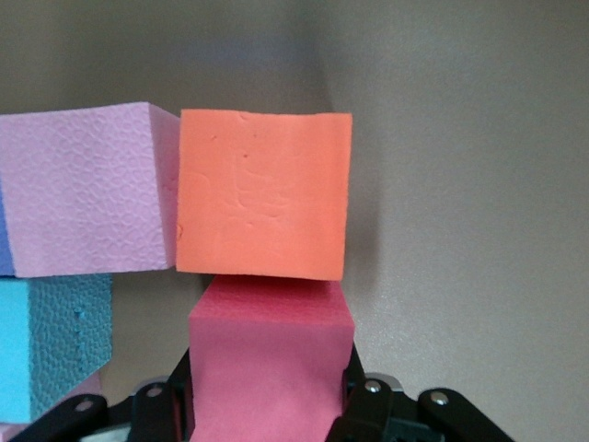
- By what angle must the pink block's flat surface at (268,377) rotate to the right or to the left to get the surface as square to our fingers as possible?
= turn it 1° to the right
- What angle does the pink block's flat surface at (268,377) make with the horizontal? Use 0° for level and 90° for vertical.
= 7°
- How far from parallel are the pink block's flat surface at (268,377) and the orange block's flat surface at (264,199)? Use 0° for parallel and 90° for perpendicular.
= 7°
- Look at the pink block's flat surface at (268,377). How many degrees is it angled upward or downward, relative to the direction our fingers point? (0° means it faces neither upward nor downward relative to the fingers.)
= 4° downward
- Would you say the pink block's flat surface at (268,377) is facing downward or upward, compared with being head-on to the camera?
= downward
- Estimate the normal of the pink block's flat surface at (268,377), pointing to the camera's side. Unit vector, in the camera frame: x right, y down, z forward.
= [-0.02, 0.18, -0.98]
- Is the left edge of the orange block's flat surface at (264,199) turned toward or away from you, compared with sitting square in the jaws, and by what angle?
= 4° away from me
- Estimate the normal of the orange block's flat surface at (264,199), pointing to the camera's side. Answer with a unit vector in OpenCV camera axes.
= [-0.06, 0.06, -1.00]
